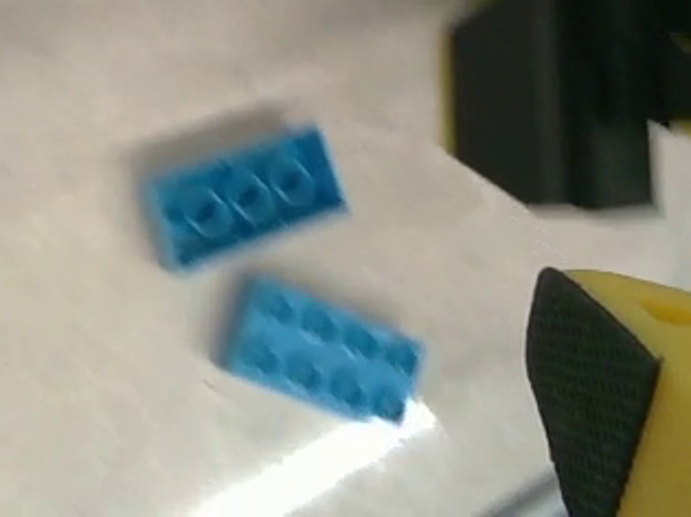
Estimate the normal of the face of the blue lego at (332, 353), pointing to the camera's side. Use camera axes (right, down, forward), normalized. [0.42, -0.02, -0.91]
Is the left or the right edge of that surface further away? right
